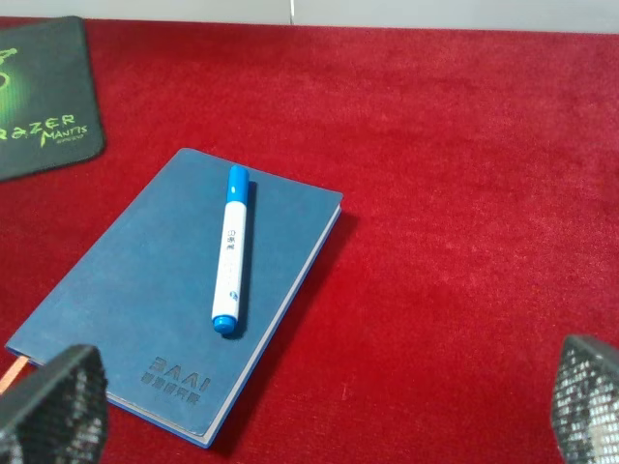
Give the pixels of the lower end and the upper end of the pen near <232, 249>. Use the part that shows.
<223, 334> and <240, 166>
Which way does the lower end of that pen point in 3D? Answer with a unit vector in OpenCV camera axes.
(0.01, 0.76, -0.65)
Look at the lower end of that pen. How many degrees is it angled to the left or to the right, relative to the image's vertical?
6 degrees to the left
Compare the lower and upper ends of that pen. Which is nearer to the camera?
The lower end
